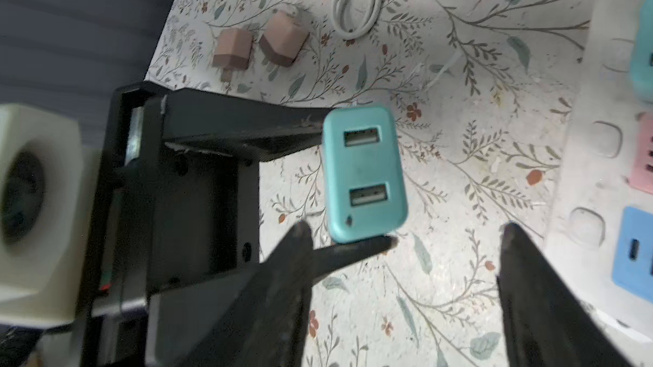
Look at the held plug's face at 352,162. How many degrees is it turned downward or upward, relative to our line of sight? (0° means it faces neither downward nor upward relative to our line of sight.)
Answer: upward by 7°
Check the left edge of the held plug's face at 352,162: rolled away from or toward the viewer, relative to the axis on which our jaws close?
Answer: toward the viewer
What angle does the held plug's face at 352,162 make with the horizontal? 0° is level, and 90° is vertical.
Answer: 49°
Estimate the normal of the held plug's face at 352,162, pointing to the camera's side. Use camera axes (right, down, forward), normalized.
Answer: x=0.03, y=-0.08, z=-1.00
